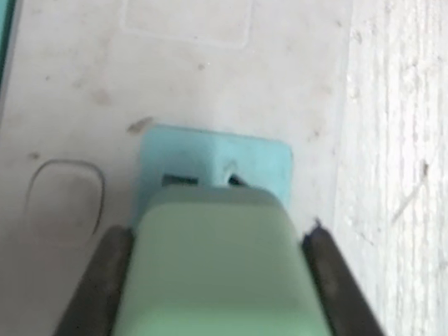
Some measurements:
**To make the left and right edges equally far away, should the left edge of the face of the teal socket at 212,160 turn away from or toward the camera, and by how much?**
turn it away from the camera by 5°

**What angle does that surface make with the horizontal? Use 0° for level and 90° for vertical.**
1°

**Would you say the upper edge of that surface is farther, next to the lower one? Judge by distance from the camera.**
no

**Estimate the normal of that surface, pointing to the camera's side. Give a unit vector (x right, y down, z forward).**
x=0.10, y=0.20, z=-0.98

